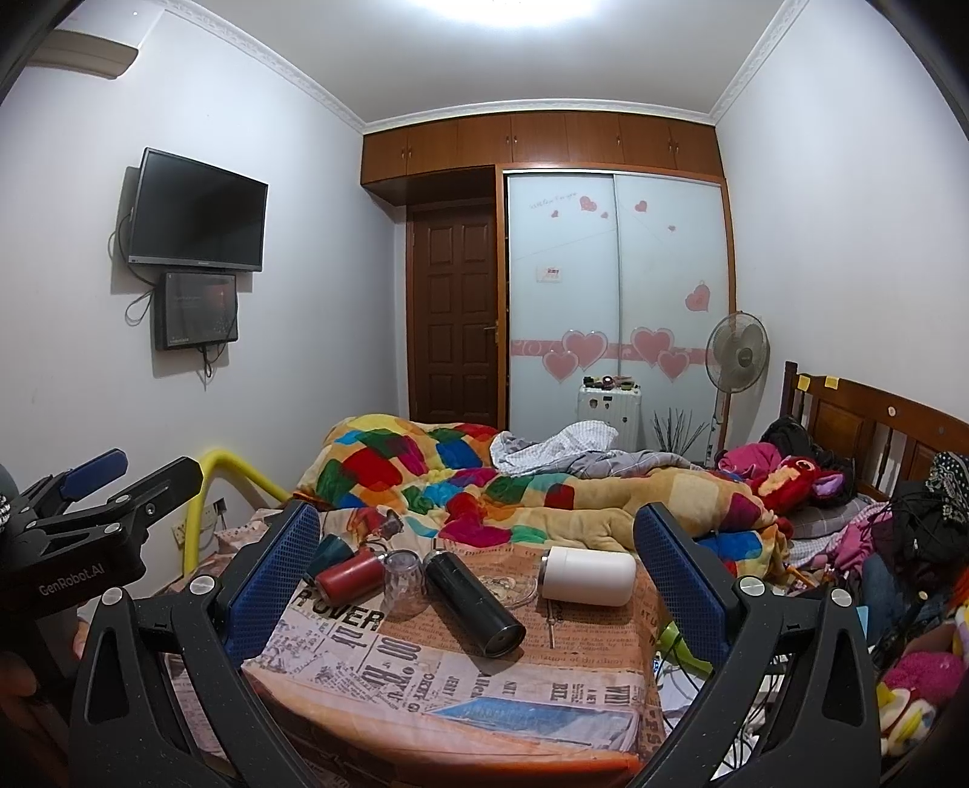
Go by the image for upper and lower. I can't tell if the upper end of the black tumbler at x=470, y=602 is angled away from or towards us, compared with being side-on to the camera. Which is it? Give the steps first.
Ends: upper x=429, y=553; lower x=513, y=649
Axis, lower to upper (right, down, forward): (-0.53, -0.19, 0.83)
Result: Away from us

